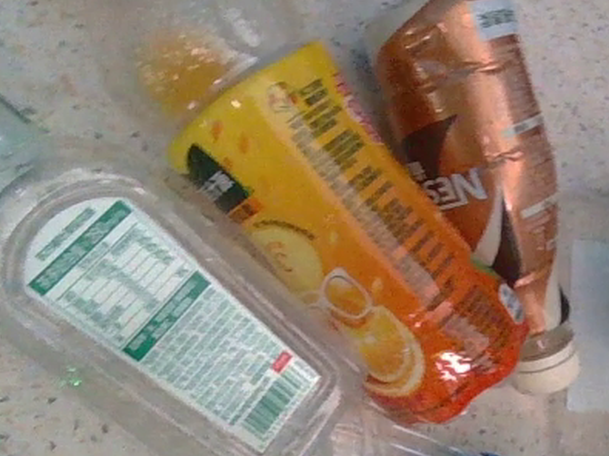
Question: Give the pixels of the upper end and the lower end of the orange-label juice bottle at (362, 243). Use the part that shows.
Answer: (230, 86) and (487, 390)

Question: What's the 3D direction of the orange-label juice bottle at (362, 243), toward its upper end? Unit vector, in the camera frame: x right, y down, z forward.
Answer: (-0.65, -0.76, -0.06)

